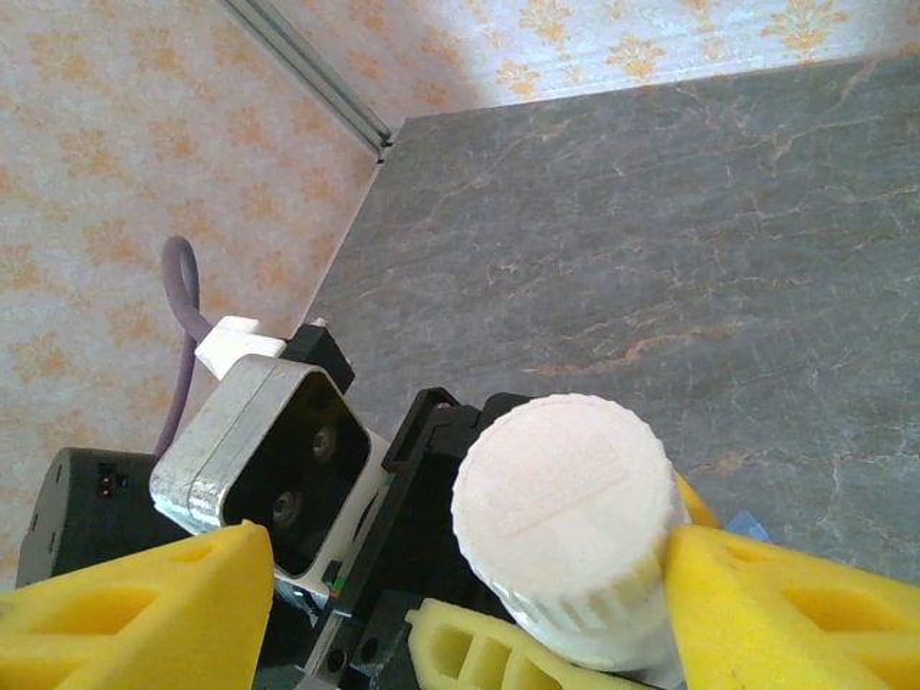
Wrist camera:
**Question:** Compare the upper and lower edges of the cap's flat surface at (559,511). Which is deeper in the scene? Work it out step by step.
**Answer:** Normal (right, down, forward): (-0.36, -0.57, -0.74)
Result: Upper

